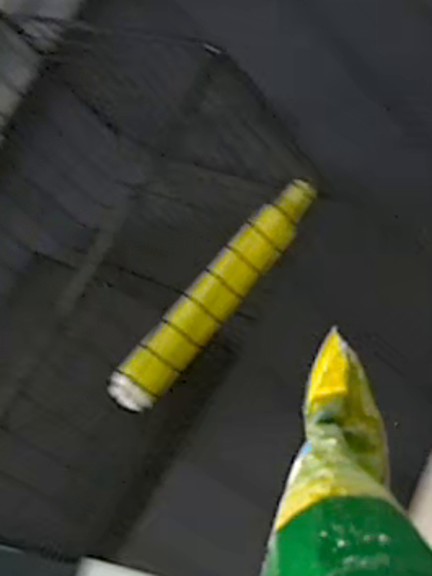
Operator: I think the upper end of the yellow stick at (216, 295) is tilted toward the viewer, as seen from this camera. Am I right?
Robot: no
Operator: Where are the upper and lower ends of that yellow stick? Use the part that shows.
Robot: (312, 183) and (119, 409)
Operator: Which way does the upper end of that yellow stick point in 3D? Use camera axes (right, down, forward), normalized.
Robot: x=0.63, y=-0.70, z=0.34
